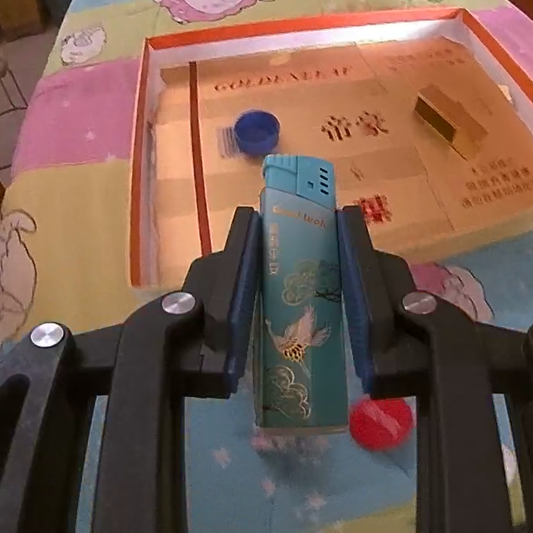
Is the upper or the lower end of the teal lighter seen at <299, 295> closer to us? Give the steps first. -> Ends: upper <296, 154>; lower <303, 433>
Axis, lower to upper (right, down, forward): x=0.01, y=-0.97, z=0.23
Result: the lower end
